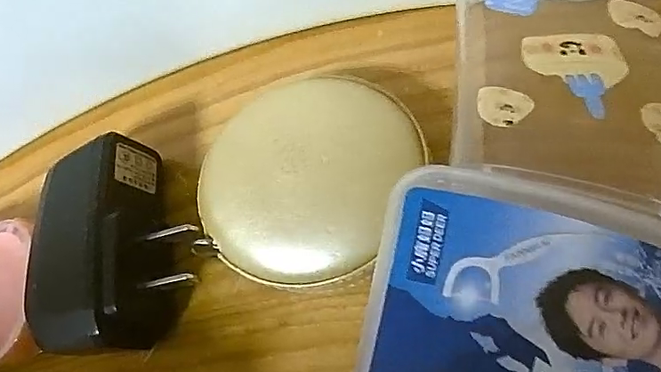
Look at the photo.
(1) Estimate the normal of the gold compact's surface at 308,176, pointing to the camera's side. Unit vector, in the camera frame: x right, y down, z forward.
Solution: x=-0.34, y=-0.34, z=-0.88
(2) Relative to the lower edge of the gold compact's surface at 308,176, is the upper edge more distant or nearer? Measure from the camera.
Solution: More distant
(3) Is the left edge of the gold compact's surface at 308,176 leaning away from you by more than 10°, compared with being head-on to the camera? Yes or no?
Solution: Yes
